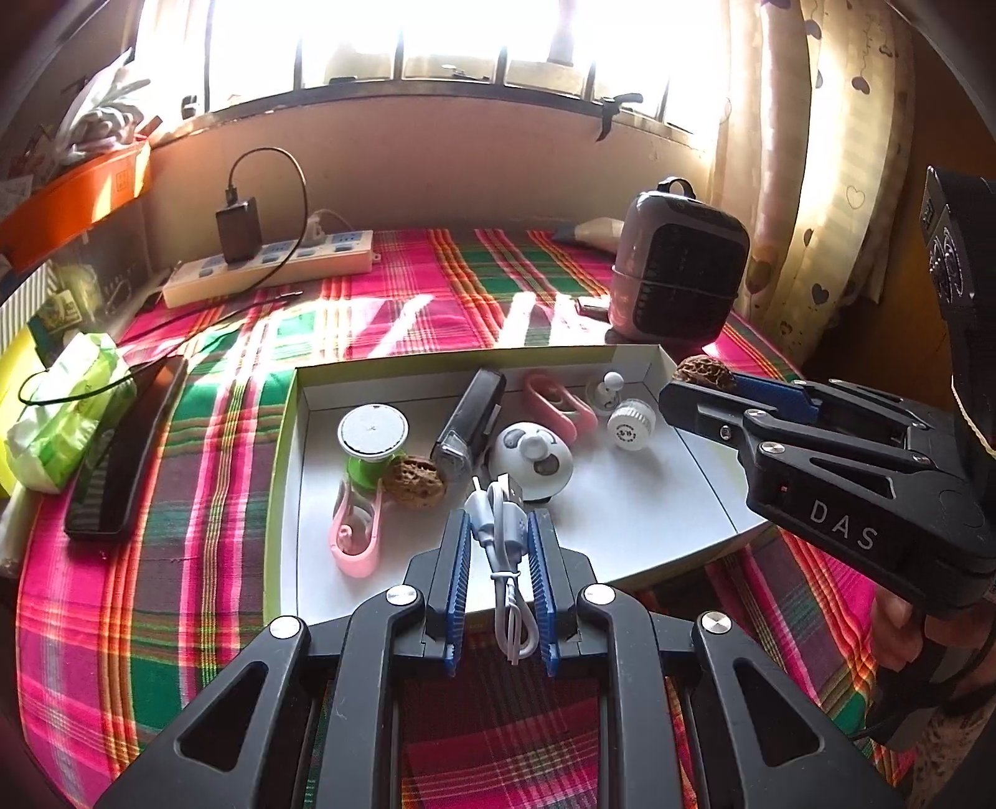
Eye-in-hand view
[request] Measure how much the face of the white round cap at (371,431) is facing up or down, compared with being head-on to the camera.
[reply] Up by 42 degrees.
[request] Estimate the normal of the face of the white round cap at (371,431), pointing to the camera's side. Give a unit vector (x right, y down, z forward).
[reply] x=0.13, y=-0.71, z=-0.69
